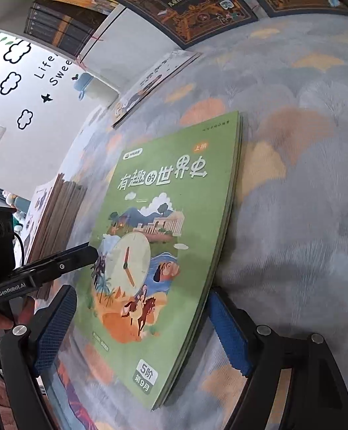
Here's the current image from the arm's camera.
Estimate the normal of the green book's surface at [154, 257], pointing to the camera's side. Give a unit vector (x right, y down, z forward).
[-0.63, -0.39, -0.67]

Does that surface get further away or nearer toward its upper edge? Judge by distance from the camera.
further away

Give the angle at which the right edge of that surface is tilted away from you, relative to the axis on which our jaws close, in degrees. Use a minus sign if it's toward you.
-48

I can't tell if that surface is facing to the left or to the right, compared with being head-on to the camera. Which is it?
to the left

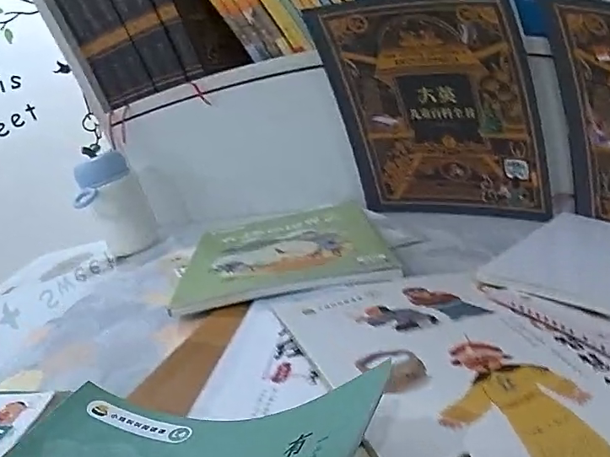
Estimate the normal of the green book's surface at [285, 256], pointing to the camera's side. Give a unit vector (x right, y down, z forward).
[-0.22, -0.95, -0.24]

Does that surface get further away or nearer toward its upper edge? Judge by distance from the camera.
further away

